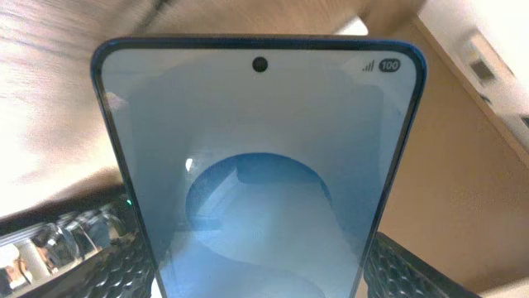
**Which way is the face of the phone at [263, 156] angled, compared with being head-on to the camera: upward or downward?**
down

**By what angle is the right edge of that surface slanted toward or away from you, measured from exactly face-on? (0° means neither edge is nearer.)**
0 deg

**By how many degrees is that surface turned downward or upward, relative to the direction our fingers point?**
down by 3 deg

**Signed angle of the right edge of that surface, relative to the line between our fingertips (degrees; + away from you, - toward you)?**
1

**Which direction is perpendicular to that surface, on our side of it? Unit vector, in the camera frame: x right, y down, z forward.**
x=0.01, y=0.49, z=-0.87

